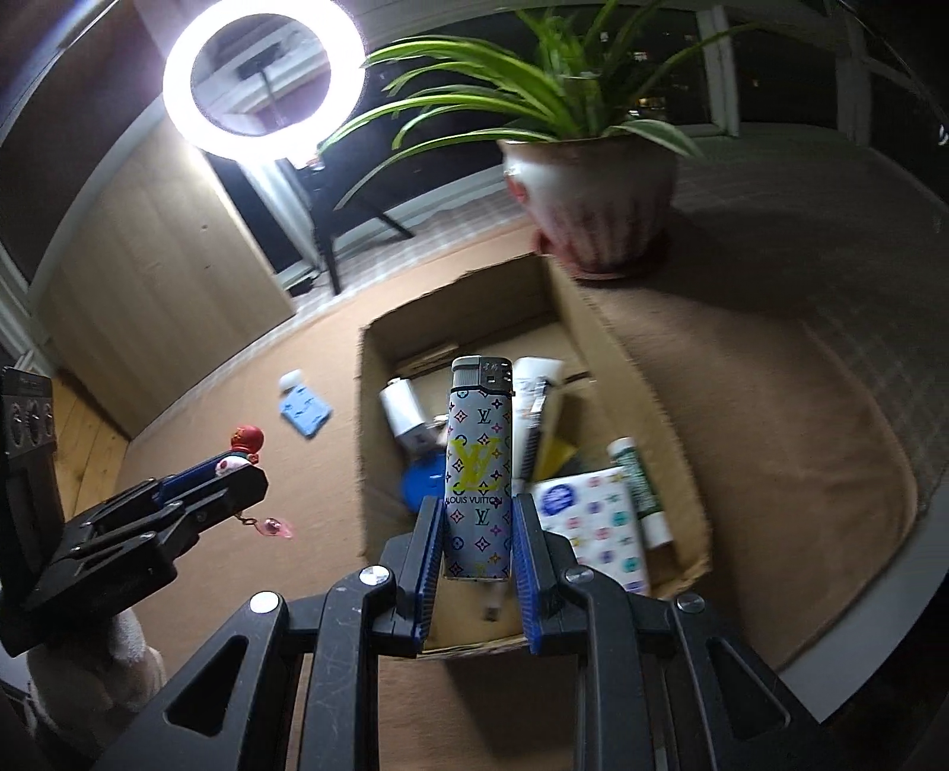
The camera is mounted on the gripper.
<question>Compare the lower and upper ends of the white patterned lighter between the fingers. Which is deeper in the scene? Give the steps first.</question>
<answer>Ends: lower x=479, y=580; upper x=481, y=356
Axis, upper to lower (right, down, forward): [-0.01, 0.90, -0.43]
Result: Upper.</answer>
